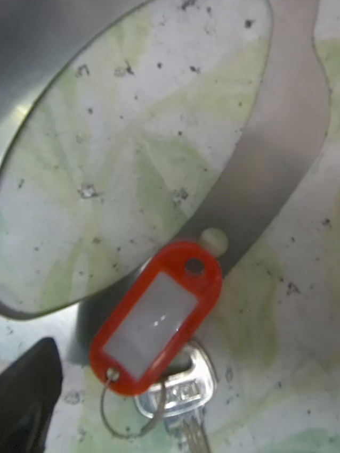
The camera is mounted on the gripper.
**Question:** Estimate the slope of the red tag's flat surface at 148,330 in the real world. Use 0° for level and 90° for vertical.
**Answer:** 2 degrees

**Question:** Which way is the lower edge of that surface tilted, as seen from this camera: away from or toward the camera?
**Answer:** away

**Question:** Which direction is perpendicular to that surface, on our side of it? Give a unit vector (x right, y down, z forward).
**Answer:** x=-0.18, y=0.28, z=-0.94

